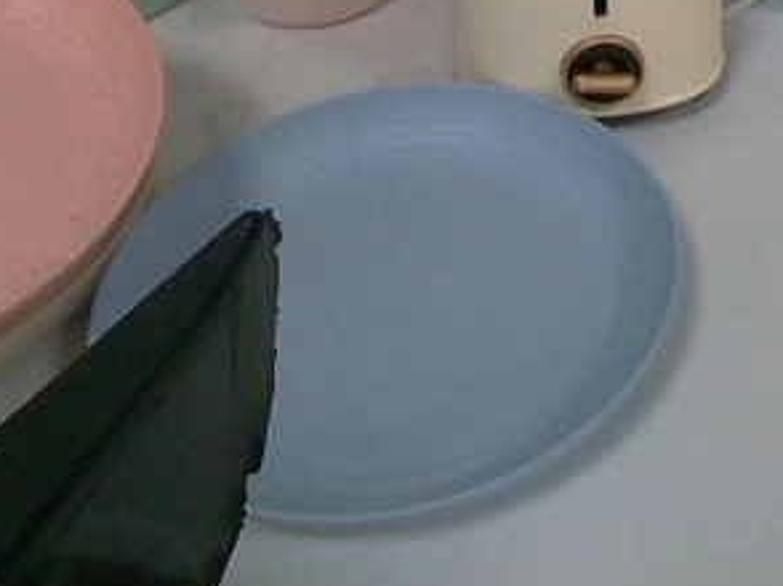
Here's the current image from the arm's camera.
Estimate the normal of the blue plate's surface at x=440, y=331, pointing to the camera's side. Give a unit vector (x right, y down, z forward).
(-0.13, -0.68, -0.72)
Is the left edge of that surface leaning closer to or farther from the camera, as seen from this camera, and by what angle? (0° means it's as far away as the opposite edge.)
8 deg farther
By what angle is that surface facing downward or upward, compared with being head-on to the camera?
41 deg up
